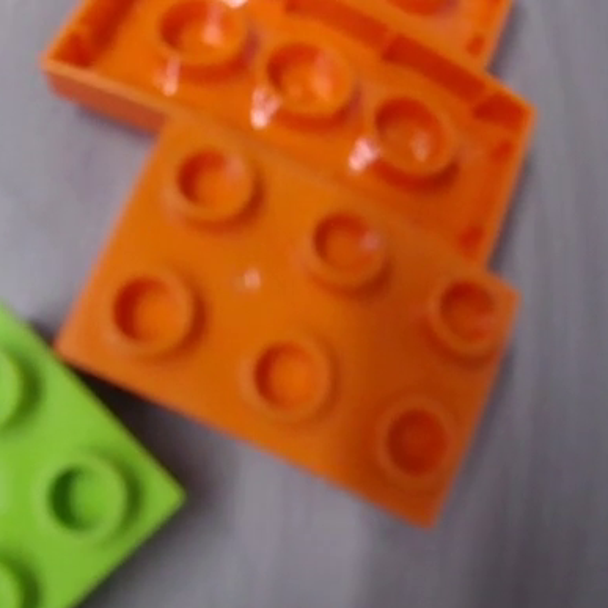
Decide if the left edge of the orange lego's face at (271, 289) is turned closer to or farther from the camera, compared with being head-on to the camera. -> Closer to the camera.
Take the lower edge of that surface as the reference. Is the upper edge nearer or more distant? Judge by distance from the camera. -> More distant.
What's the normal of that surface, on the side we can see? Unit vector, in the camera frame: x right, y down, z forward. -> [0.23, -0.19, -0.96]
